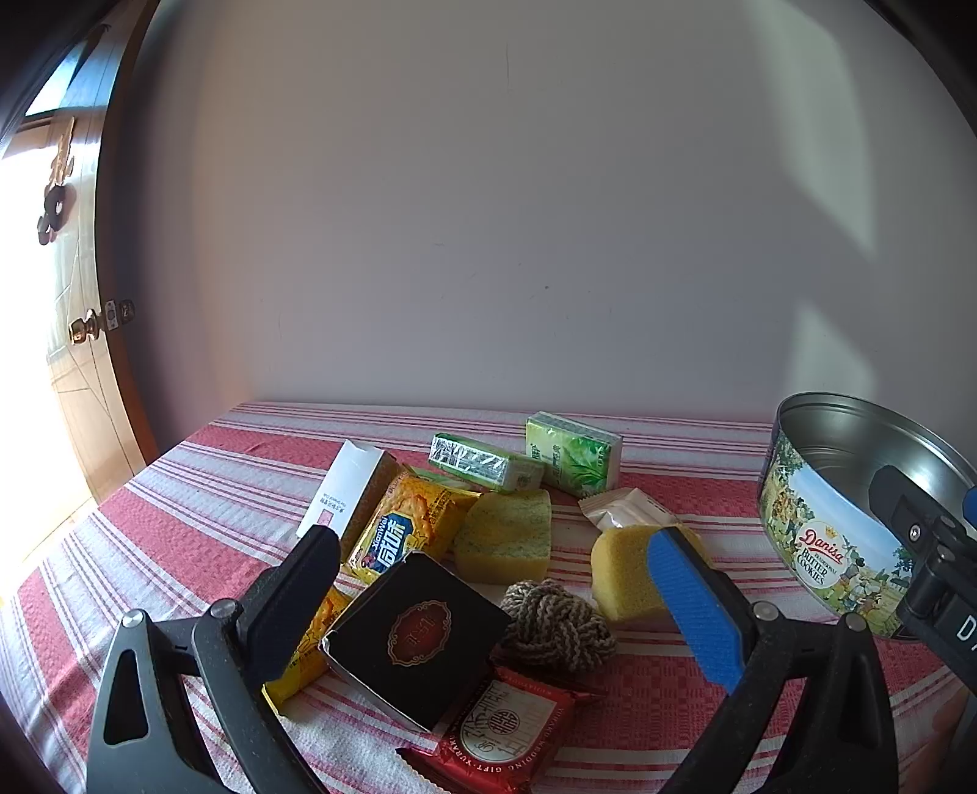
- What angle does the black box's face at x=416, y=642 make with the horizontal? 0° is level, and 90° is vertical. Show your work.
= Normal (right, down, forward): [0.34, -0.60, -0.73]
Up: [-0.07, -0.93, -0.37]
Result: 37 degrees
